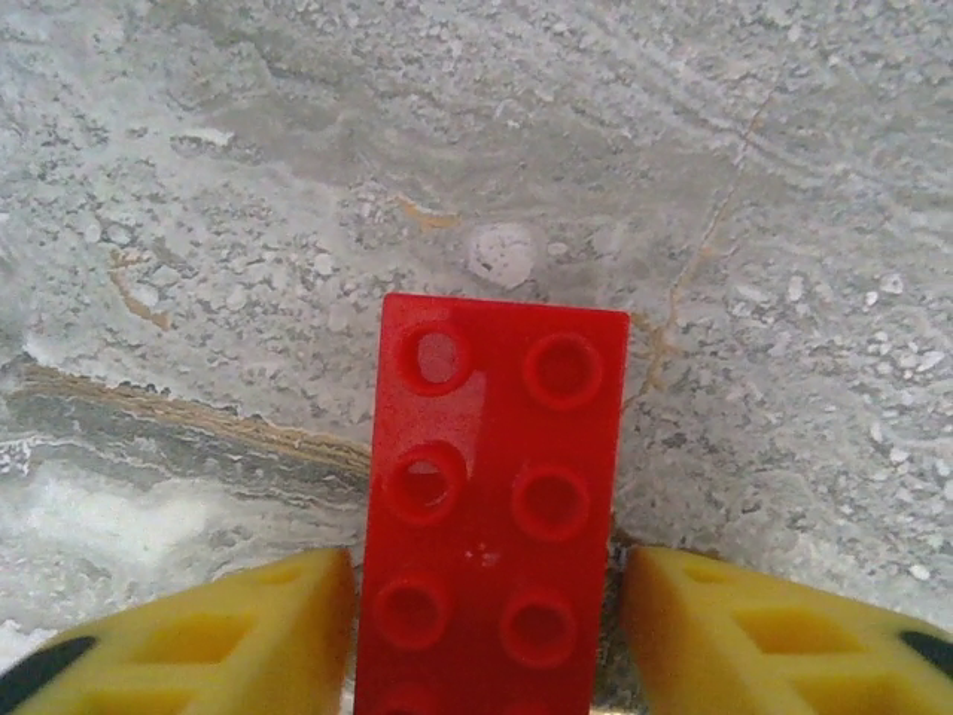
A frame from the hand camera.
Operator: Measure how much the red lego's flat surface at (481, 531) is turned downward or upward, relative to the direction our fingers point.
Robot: Upward by 23 deg
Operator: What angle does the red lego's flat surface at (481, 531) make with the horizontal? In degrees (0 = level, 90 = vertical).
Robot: 2 deg
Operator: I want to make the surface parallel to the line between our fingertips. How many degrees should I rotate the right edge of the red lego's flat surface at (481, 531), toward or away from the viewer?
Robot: Turn it away from the viewer by 8 deg
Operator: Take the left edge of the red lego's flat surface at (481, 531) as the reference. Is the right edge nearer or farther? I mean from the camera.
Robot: Nearer
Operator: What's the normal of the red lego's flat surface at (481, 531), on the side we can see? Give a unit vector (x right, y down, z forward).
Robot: (-0.16, 0.04, -0.99)
